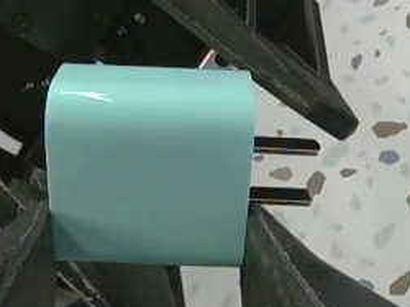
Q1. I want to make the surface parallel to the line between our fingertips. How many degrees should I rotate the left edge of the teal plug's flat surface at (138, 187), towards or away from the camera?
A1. Turn it 4° towards the camera

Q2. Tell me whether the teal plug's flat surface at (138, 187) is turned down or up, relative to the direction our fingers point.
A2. Up

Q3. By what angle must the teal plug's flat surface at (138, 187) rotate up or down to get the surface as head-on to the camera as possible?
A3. Turn it 28° up

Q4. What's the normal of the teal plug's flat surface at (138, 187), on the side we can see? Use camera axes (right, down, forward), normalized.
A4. x=-0.01, y=0.42, z=-0.91

